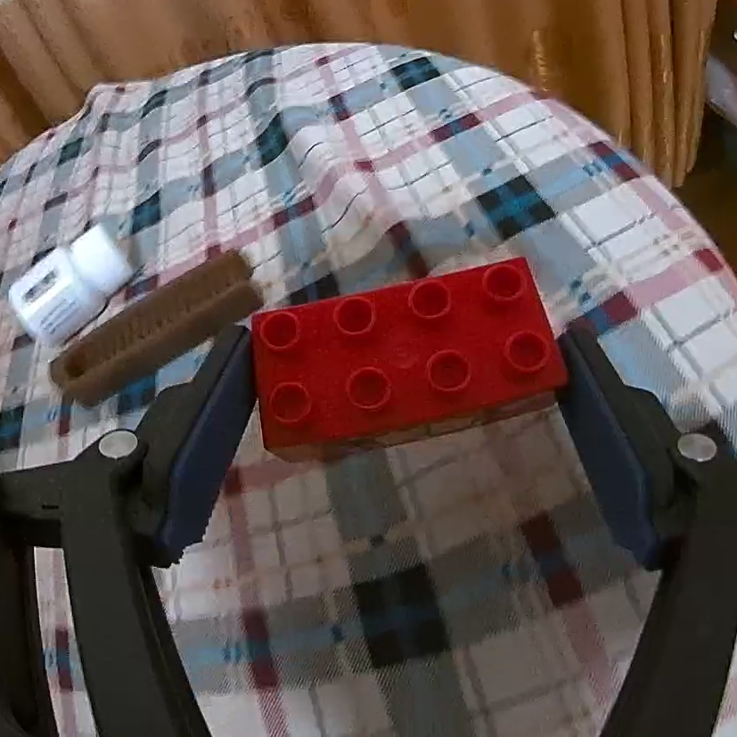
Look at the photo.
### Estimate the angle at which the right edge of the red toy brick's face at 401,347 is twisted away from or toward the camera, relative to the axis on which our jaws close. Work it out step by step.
Normal (right, down, forward): x=-0.13, y=-0.26, z=-0.96
Line between the fingertips: x=1.00, y=0.01, z=-0.06
Result: 4° toward

